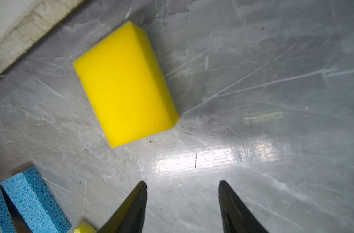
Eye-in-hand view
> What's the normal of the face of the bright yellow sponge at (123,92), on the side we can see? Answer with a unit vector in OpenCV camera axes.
(-0.29, 0.27, -0.92)
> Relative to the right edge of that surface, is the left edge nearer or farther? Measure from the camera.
Farther
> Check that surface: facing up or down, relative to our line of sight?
Down
